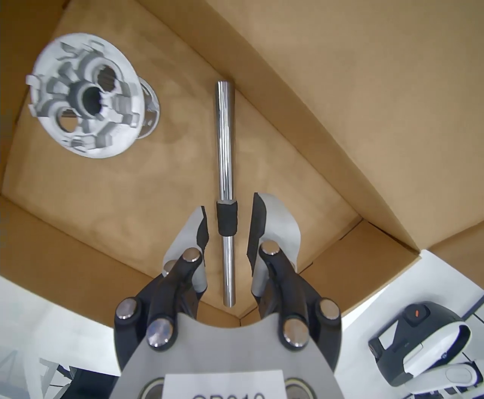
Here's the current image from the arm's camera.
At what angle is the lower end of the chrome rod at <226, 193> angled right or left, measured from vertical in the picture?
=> Right by 2 deg.
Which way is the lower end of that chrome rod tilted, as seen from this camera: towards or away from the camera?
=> Away from the camera.
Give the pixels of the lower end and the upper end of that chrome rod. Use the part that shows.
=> <229, 307> and <223, 80>
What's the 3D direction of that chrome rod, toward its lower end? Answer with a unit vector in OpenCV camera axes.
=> (-0.01, 0.91, 0.41)
